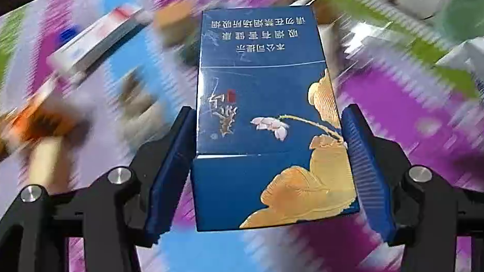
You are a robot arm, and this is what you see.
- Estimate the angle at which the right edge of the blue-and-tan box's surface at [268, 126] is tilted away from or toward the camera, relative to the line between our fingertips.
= away from the camera by 1°
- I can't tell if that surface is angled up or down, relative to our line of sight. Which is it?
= up
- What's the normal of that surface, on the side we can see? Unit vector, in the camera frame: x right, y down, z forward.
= [-0.05, -0.39, -0.92]
